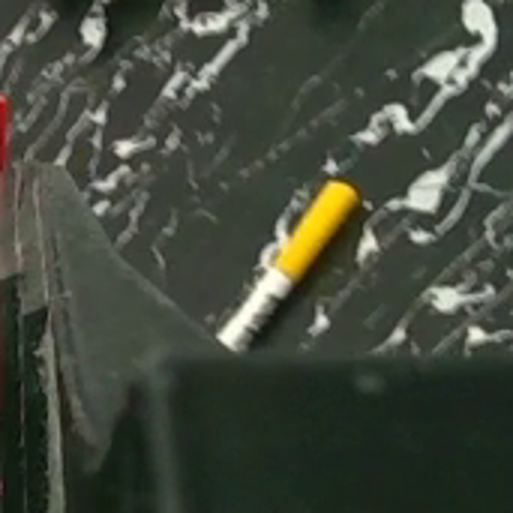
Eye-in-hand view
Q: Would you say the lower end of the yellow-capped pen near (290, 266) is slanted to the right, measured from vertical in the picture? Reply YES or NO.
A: NO
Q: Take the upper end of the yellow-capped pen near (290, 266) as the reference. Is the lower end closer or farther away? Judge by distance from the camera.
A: Closer
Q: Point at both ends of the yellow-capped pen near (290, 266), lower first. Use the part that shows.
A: (228, 348) and (351, 184)
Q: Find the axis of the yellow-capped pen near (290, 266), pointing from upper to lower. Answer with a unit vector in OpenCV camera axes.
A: x=-0.59, y=0.78, z=-0.21
